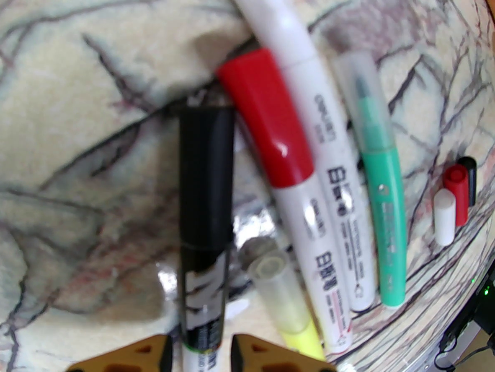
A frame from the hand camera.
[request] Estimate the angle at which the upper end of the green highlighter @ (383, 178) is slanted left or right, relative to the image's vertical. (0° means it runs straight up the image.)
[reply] Left by 10 degrees.
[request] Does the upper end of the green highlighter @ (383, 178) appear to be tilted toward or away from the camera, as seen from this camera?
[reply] Toward the camera.
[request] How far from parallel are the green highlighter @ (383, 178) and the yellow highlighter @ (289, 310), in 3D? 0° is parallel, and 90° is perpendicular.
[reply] 5 degrees.
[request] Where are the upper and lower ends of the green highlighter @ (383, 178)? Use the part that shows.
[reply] (348, 53) and (391, 308)
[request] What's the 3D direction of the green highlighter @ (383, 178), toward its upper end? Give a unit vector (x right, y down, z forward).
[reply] [-0.38, -0.85, -0.38]
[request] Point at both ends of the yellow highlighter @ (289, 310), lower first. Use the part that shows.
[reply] (317, 364) and (260, 256)
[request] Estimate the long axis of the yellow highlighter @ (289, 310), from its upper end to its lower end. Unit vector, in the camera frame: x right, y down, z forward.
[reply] [0.45, 0.84, 0.31]
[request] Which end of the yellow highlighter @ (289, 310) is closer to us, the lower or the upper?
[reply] The upper end.
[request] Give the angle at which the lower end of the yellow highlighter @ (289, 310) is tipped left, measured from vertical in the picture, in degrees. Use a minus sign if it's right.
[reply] -28
